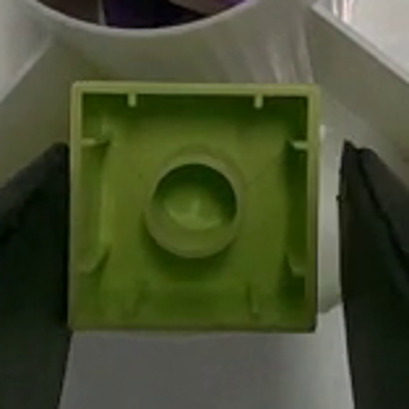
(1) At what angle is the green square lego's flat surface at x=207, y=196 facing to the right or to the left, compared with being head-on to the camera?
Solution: To the left by 1°.
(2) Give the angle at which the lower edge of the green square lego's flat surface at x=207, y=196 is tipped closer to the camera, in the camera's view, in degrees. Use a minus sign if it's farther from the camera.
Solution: -2
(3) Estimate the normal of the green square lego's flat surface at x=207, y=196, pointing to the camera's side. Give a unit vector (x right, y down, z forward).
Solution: x=-0.03, y=0.04, z=-1.00
